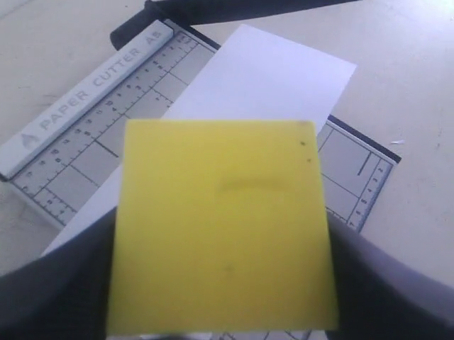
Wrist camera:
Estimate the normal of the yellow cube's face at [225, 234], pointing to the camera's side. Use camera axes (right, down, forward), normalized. (0.05, -0.33, -0.94)
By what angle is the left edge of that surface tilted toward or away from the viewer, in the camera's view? toward the viewer by 2°
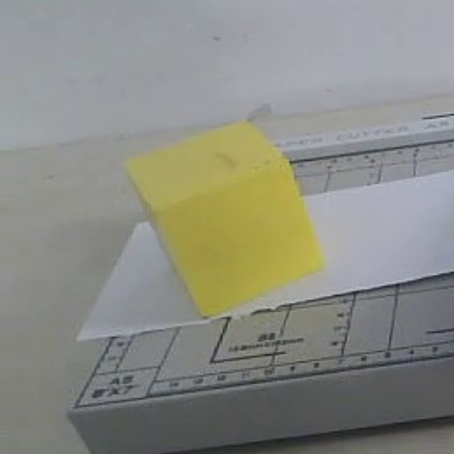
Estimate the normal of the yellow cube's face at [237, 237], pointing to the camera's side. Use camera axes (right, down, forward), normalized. (0.29, 0.37, -0.88)
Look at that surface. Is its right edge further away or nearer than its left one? further away
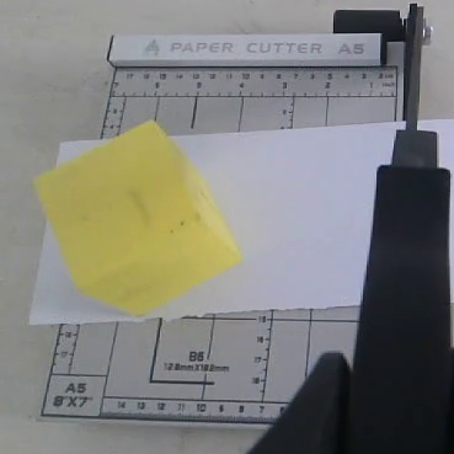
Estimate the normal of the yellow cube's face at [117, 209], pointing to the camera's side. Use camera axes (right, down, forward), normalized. (-0.32, -0.35, -0.88)
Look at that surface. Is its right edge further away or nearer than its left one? nearer
